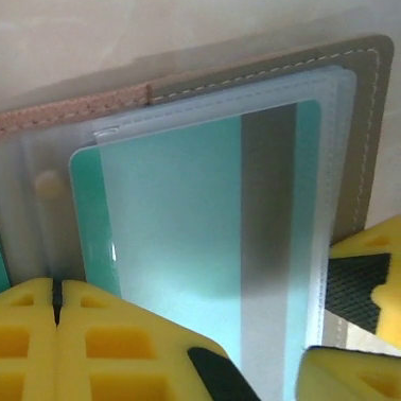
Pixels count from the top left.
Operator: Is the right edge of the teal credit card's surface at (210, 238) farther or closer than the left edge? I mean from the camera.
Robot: farther
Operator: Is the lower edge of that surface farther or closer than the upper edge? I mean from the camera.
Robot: farther
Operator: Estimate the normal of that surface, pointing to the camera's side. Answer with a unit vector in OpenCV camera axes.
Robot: x=0.45, y=0.44, z=-0.78
